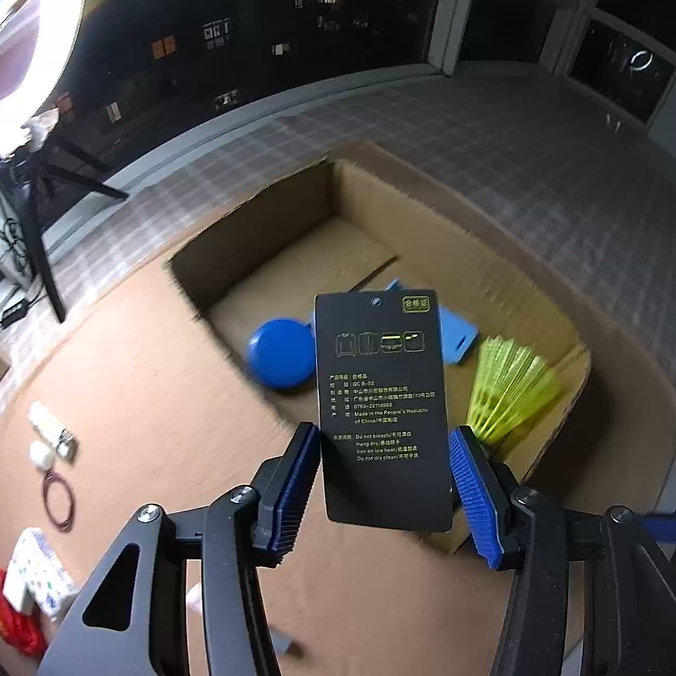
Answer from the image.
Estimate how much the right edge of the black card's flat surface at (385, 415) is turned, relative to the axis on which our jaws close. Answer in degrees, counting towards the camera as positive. 3
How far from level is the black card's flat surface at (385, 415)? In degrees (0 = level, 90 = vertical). 15 degrees.
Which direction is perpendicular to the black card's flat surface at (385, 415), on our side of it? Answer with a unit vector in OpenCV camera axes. [-0.18, -0.23, -0.96]
